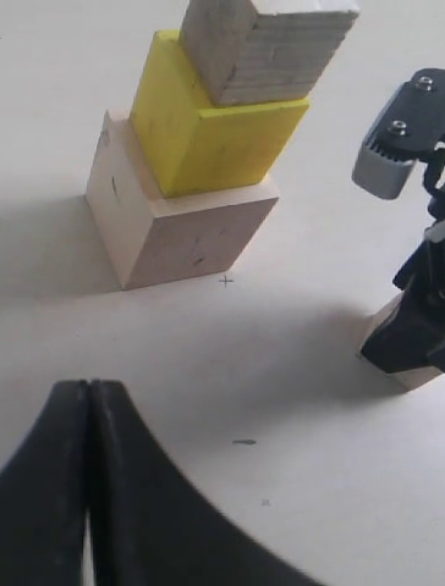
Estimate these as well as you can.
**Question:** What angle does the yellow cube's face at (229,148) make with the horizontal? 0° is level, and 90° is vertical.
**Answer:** 89 degrees

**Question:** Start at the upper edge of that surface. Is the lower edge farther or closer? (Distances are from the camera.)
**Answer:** farther

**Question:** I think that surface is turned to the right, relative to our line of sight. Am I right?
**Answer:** yes

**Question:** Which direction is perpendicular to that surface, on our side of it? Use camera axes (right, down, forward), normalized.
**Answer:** x=0.38, y=0.85, z=-0.36

